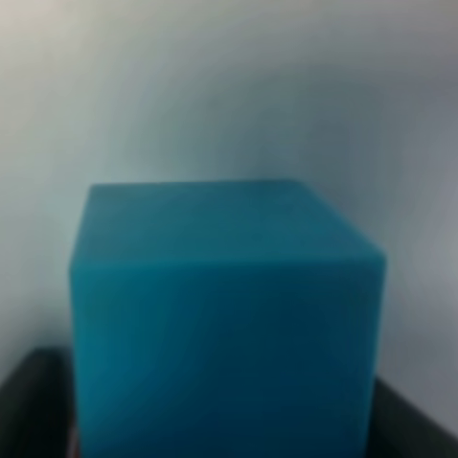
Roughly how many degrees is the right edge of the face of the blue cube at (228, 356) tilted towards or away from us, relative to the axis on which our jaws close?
3 degrees away
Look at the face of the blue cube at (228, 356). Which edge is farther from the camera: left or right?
right
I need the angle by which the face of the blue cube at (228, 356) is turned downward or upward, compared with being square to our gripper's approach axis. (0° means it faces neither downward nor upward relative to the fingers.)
1 degree up
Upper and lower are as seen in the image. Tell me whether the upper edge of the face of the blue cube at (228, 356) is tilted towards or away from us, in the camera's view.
towards
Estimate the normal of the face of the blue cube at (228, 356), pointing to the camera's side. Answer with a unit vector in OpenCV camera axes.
x=0.20, y=0.37, z=-0.91
